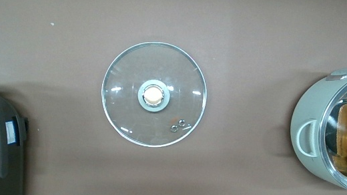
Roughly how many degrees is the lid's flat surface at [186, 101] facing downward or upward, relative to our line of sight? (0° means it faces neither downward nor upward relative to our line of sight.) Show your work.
Normal (right, down, forward): (0.02, -0.02, -1.00)
Result: 0 degrees
